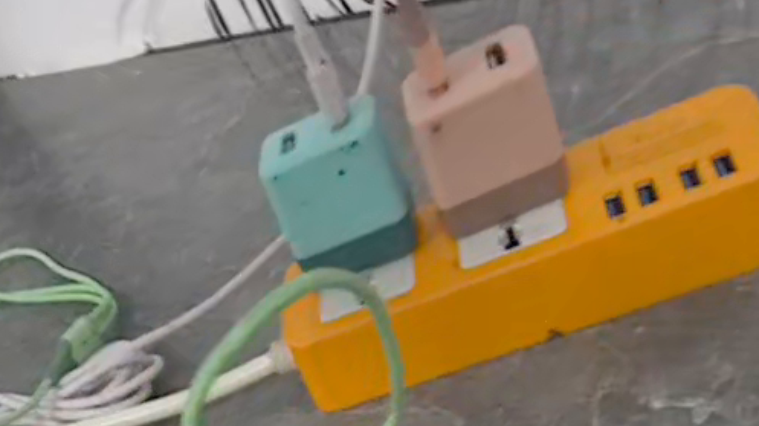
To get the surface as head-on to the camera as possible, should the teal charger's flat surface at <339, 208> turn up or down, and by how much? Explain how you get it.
Normal (right, down, forward): [-0.02, 0.51, -0.86]
Result: turn it 30° up
